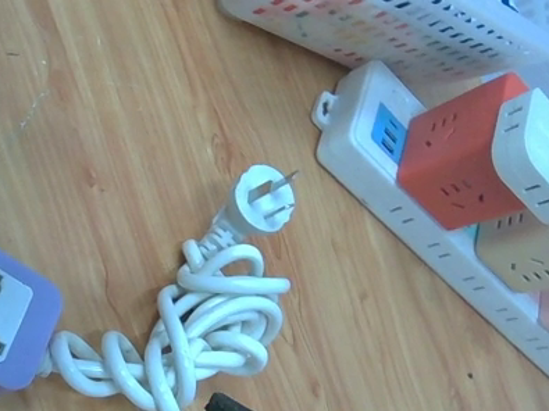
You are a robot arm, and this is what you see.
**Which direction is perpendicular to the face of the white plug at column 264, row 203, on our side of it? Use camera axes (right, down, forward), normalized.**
[0.58, -0.28, -0.76]

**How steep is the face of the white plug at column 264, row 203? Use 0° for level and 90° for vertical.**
13°

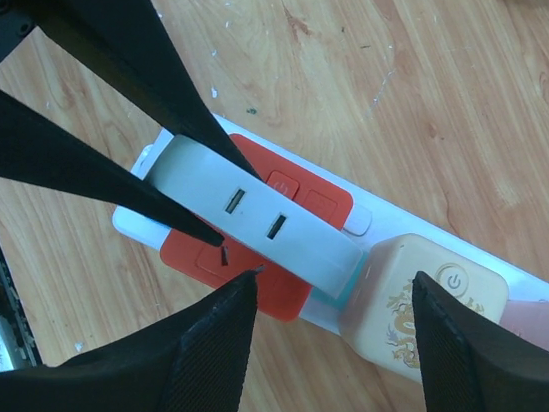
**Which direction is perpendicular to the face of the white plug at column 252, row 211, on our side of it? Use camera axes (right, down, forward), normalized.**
[-0.03, -0.10, -0.99]

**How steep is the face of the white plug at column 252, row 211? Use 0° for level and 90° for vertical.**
4°

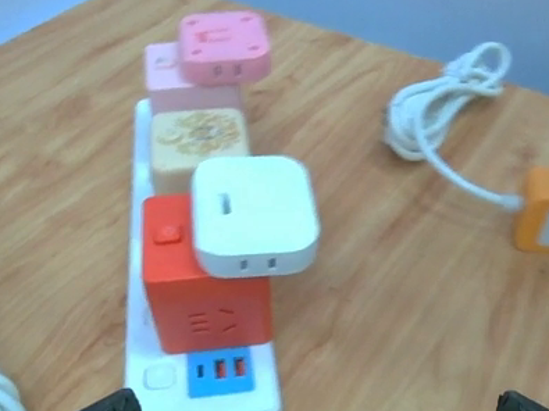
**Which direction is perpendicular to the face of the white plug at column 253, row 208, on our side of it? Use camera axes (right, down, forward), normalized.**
[-0.01, -0.72, -0.69]

